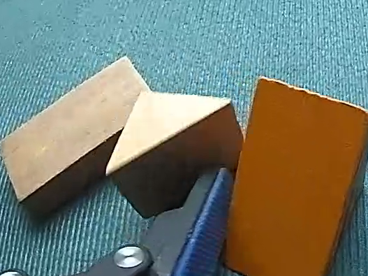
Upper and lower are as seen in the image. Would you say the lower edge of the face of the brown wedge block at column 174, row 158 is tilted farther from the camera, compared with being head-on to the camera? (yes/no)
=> Yes.
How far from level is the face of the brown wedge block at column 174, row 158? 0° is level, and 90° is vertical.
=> 72°.
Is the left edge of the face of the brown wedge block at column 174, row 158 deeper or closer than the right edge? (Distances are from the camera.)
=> Closer.
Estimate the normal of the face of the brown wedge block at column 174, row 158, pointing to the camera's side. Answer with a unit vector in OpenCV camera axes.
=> (0.27, 0.59, -0.76)
